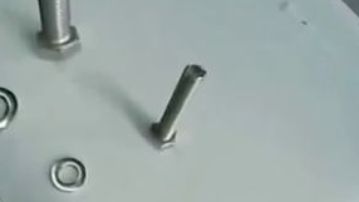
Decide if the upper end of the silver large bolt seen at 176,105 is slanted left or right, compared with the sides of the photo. right
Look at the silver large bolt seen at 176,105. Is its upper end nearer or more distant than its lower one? nearer
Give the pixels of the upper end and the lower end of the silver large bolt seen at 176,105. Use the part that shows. 195,63 and 156,146
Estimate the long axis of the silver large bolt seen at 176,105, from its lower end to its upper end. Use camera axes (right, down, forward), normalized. (0.29, -0.60, -0.75)
